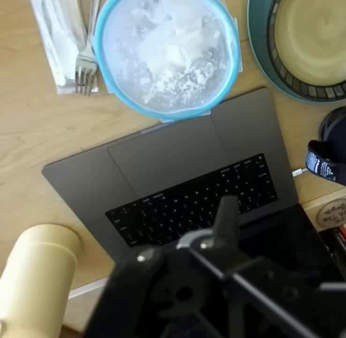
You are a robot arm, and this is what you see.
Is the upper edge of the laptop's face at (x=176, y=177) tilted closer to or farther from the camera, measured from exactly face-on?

closer

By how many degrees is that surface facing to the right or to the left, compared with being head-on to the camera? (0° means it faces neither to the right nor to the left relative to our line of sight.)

5 degrees right

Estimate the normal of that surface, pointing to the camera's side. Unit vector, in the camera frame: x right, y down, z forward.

x=0.06, y=0.53, z=-0.84

